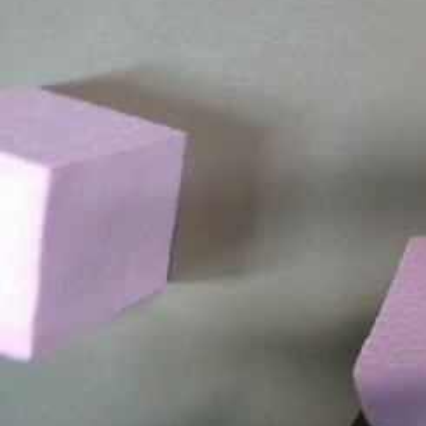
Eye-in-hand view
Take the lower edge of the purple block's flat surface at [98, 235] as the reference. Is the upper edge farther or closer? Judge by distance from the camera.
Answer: Closer
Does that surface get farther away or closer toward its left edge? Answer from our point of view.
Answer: Closer
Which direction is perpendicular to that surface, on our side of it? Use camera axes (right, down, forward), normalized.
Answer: x=0.83, y=0.32, z=-0.46
